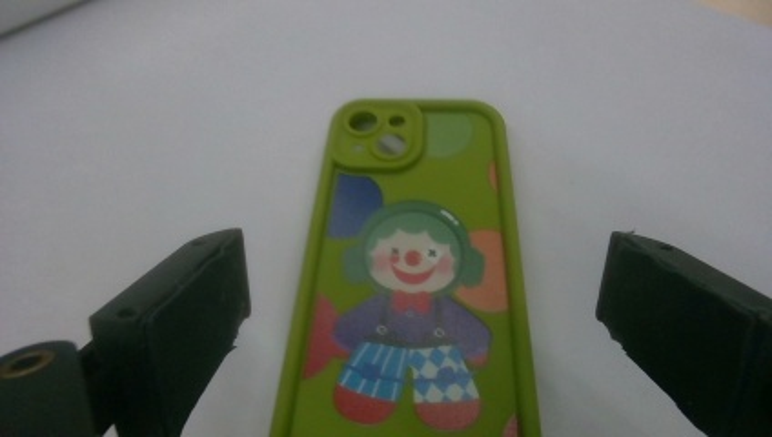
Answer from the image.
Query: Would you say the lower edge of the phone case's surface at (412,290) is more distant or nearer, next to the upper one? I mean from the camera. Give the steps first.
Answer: Normal (right, down, forward): (-0.06, -0.53, -0.85)
Result: Nearer.
